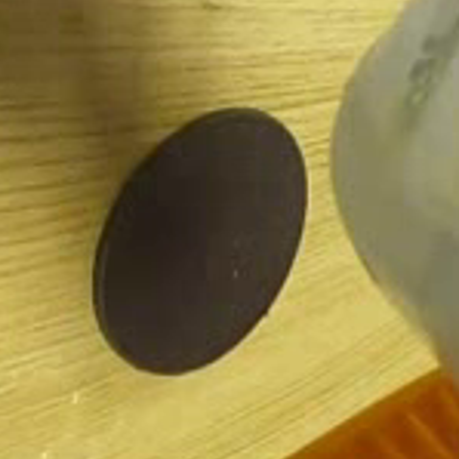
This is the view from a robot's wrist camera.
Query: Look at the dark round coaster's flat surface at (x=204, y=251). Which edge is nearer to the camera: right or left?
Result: the left edge
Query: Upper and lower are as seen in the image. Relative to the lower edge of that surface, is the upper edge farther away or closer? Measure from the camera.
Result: closer
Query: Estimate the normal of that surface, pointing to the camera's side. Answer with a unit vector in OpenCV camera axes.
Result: (0.74, 0.38, -0.55)
